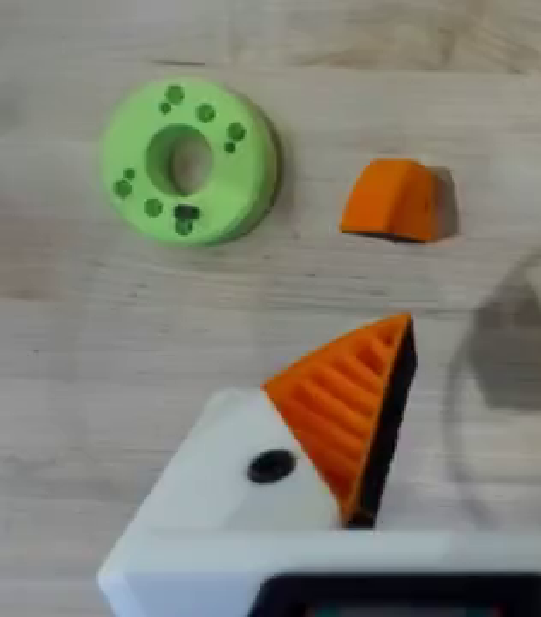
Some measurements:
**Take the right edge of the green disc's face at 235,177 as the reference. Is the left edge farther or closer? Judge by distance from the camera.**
farther

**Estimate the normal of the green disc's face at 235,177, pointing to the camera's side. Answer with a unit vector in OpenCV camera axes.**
(-0.45, 0.05, -0.89)

